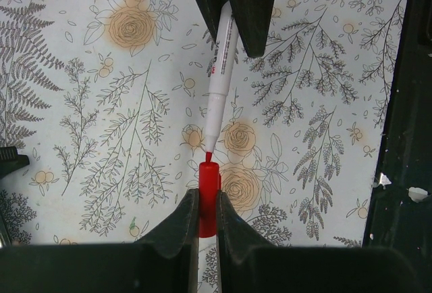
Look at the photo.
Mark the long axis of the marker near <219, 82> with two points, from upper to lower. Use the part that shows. <232, 1> and <209, 152>
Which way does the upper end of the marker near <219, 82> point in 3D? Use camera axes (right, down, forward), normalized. [0.16, -0.98, -0.14]
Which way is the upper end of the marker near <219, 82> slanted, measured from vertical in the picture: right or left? Right.
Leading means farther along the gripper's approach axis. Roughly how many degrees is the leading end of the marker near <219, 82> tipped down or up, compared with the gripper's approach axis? Up by 52 deg.
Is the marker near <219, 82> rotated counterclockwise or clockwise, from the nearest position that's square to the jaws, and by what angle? Clockwise by 11 deg.
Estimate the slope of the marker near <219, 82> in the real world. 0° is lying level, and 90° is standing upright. 20 deg.
